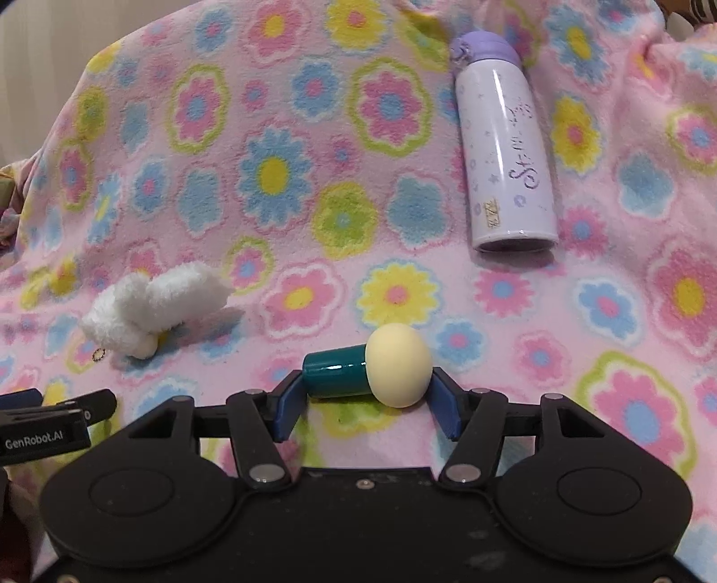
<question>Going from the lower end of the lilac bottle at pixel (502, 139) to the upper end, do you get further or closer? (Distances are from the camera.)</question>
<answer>Further</answer>
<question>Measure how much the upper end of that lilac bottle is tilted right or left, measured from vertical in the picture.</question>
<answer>11 degrees left</answer>
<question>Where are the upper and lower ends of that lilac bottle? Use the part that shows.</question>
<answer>(473, 31) and (518, 252)</answer>
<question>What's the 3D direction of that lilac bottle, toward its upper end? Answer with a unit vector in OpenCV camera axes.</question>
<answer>(-0.01, -0.99, 0.10)</answer>
